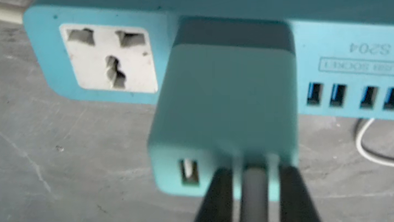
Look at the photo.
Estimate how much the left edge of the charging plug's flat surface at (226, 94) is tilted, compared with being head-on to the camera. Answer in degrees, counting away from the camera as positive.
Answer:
2
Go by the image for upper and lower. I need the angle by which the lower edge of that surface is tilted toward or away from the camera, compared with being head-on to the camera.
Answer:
35 deg toward
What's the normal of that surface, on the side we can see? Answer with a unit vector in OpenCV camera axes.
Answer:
x=-0.08, y=-0.54, z=-0.84
